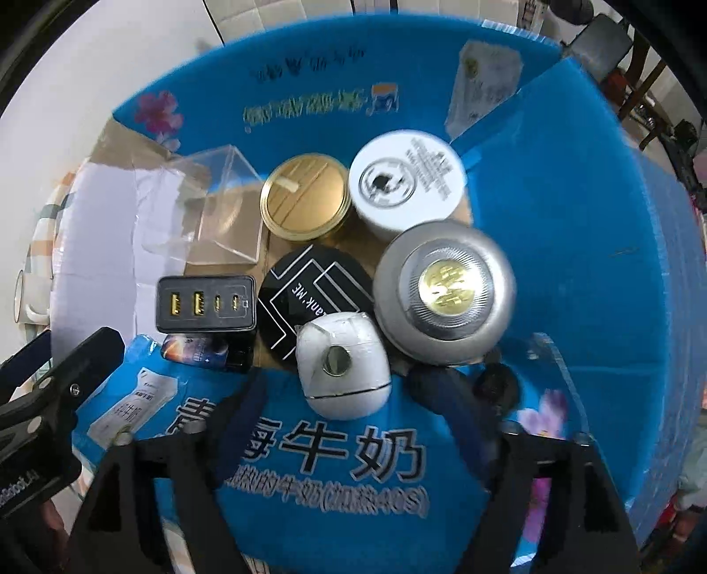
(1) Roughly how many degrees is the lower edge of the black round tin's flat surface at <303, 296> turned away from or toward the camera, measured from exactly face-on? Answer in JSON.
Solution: {"direction": "toward", "degrees": 7}
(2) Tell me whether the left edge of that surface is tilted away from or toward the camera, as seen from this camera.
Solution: away
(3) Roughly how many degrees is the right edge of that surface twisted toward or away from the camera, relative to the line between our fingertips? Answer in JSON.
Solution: {"direction": "toward", "degrees": 11}
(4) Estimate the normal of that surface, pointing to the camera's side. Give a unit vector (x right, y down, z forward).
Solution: x=-0.18, y=-0.15, z=-0.97
